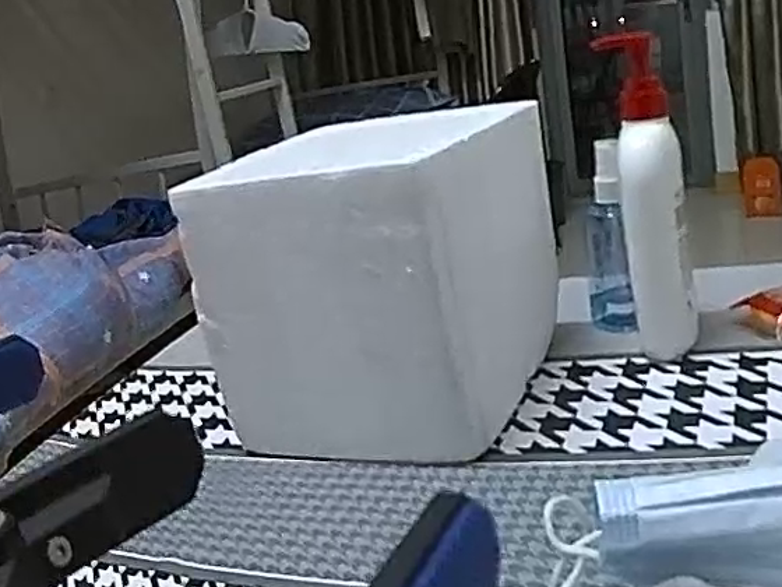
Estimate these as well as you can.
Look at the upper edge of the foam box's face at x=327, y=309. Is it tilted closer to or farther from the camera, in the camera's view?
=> closer
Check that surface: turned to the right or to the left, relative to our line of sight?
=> left
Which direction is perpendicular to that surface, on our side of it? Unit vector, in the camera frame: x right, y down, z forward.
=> (-0.45, 0.36, -0.82)
